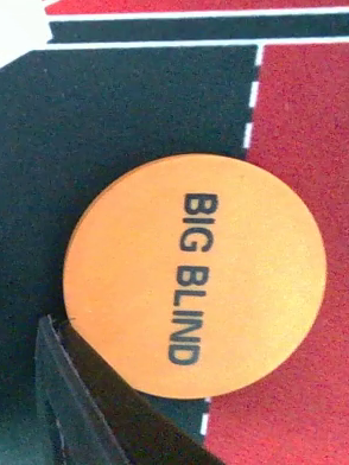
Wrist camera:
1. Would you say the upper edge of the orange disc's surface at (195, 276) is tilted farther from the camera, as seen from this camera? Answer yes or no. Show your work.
Normal (right, down, forward): (0.31, 0.29, -0.90)
Result: No
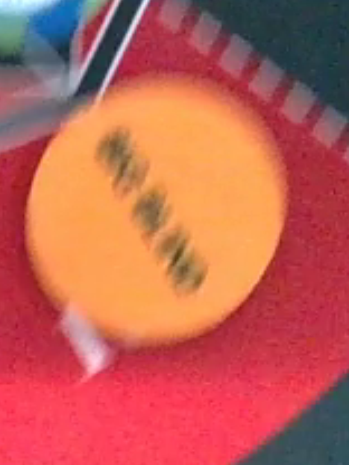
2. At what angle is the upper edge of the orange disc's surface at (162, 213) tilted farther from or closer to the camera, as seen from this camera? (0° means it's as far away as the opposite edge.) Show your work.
Normal (right, down, forward): (0.24, -0.07, -0.97)
Result: Farther by 6 degrees
